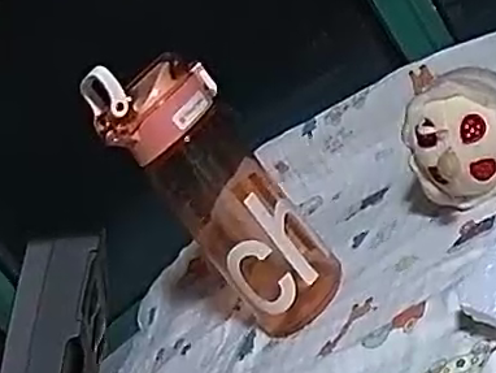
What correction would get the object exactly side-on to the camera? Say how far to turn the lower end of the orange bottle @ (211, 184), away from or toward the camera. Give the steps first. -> Ends: lower (312, 321); upper (121, 42)
Axis, upper to lower (right, down, forward): (0.60, 0.79, 0.15)
Result: turn it toward the camera by 7°
